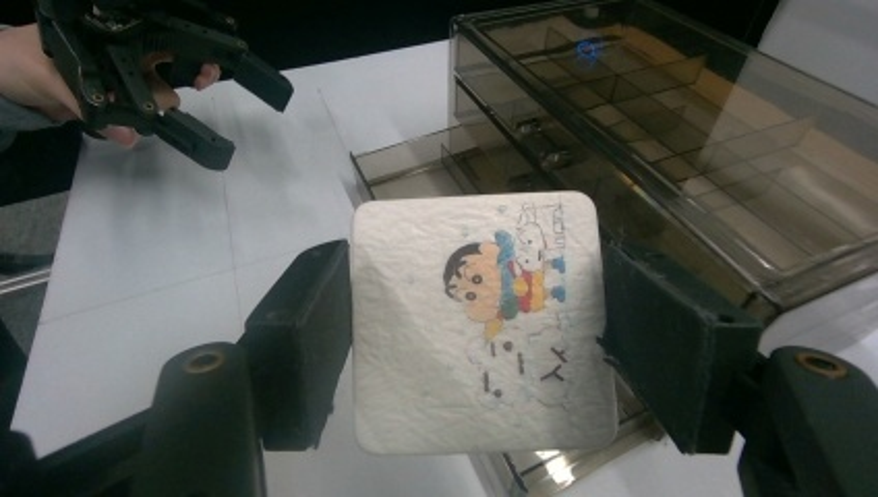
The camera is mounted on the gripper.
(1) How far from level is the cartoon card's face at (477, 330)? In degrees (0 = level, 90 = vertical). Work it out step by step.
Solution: Normal (right, down, forward): x=-0.01, y=-0.18, z=-0.98
Up: x=-0.02, y=-0.67, z=-0.74
Result: 32 degrees
